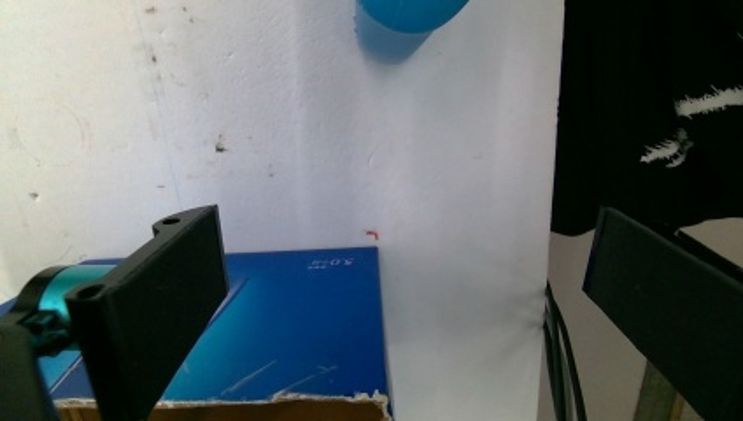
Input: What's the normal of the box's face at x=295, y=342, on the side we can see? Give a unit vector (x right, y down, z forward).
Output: [-0.05, -0.96, -0.28]
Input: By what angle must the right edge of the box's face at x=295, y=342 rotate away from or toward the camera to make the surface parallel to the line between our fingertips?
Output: Turn it 3° away from the camera.
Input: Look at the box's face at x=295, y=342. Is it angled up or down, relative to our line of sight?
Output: Up.
